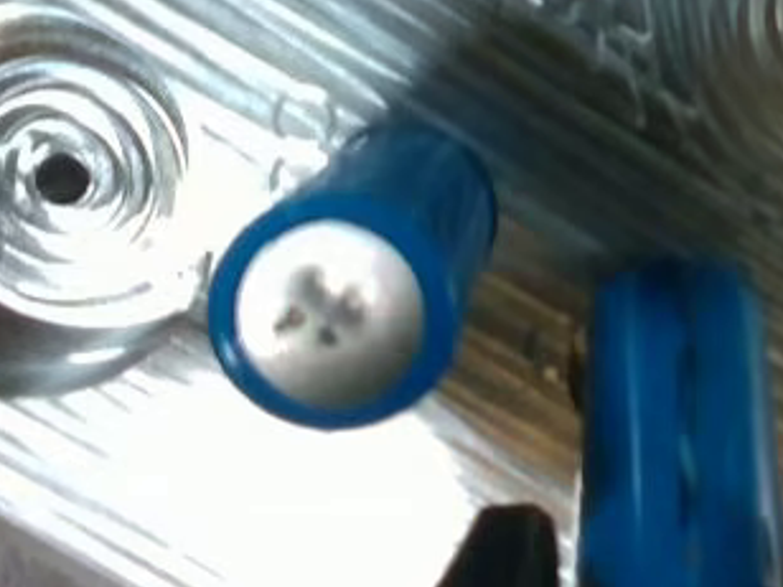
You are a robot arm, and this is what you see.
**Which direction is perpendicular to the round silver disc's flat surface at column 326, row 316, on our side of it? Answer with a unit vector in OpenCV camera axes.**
[-0.10, 0.19, -0.98]

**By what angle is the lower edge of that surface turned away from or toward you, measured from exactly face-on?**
away from me by 12 degrees

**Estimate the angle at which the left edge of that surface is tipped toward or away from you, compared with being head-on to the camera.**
away from me by 8 degrees

